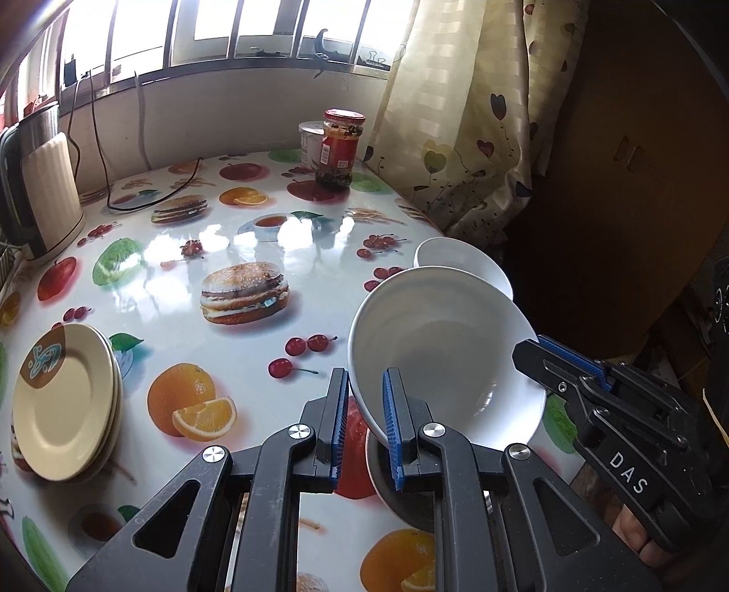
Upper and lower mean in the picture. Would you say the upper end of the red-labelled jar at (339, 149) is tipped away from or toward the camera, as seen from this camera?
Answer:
toward
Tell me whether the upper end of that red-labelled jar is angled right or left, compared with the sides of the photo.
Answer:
right
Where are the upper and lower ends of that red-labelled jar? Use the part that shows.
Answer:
(346, 110) and (333, 189)
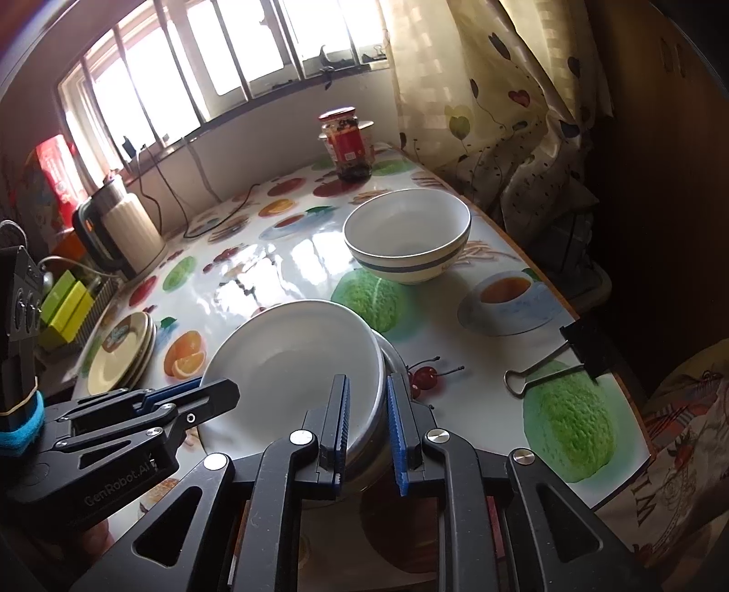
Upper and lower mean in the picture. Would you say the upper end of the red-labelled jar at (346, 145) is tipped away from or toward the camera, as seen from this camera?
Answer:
toward
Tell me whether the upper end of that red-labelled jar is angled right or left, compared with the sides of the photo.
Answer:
left
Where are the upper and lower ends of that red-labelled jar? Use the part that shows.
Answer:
(336, 109) and (356, 181)
